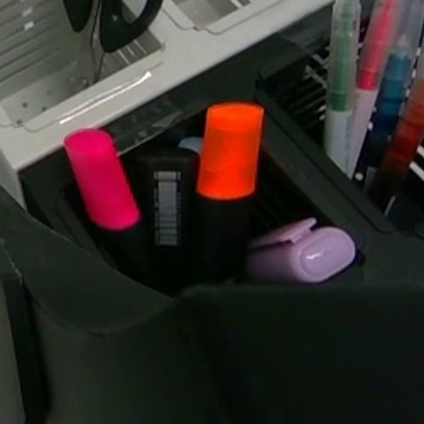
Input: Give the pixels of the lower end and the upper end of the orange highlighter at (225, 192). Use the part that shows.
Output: (214, 284) and (235, 101)
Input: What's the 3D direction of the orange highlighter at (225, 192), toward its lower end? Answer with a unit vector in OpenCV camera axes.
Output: x=-0.13, y=0.91, z=0.40
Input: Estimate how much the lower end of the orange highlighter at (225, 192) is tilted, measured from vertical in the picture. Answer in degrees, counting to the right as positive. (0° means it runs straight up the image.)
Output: -7
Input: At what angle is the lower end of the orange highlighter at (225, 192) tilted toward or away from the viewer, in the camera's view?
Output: 22 deg away from the viewer
